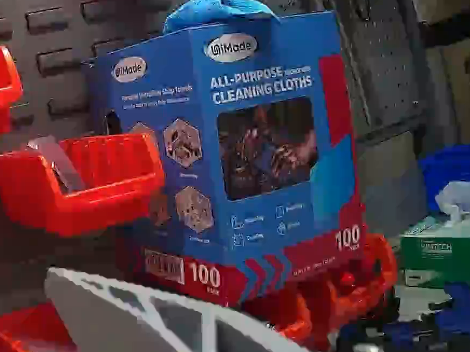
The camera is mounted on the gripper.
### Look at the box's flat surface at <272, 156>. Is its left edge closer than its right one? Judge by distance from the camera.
yes

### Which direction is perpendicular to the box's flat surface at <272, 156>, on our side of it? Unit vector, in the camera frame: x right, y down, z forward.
[0.68, 0.04, -0.73]

